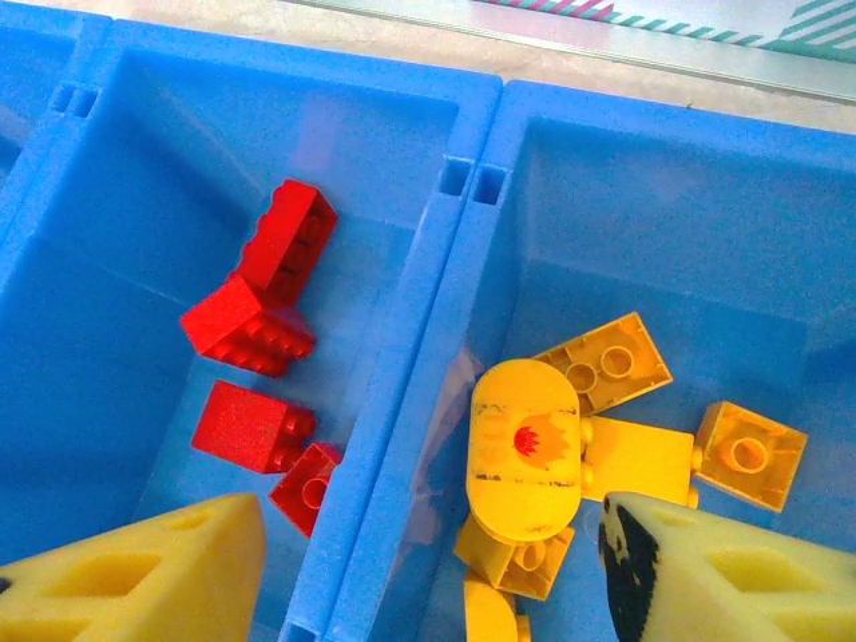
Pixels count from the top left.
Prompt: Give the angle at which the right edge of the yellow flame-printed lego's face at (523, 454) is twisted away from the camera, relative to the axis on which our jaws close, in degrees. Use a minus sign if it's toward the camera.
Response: -5

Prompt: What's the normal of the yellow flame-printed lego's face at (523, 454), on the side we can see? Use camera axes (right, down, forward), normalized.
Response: (-0.08, -0.37, -0.92)

